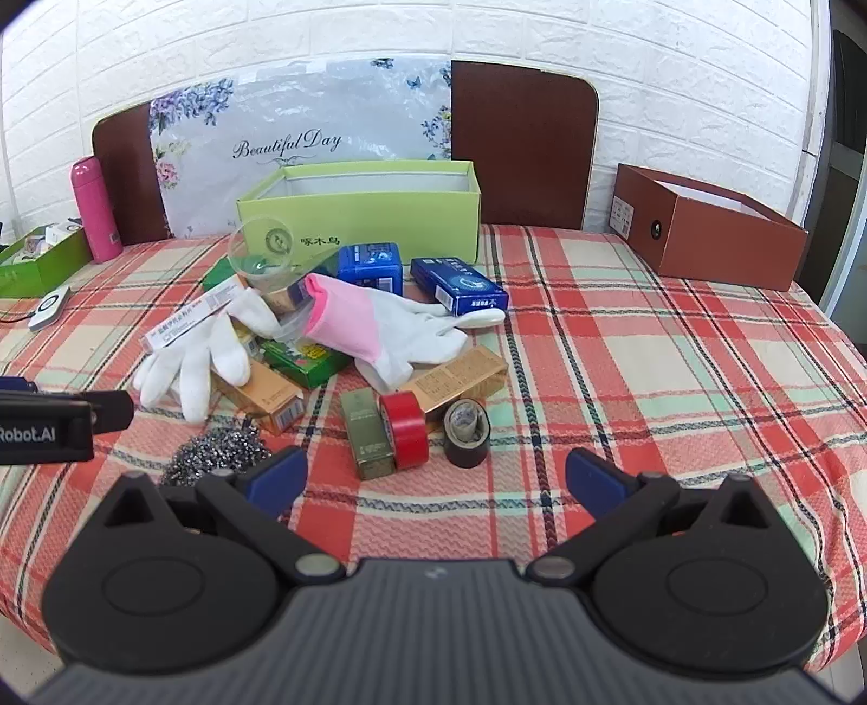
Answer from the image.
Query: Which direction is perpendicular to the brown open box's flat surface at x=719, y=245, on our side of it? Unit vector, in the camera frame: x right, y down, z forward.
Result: [0.00, 0.65, -0.76]
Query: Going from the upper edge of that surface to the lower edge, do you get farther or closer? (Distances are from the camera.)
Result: Farther.
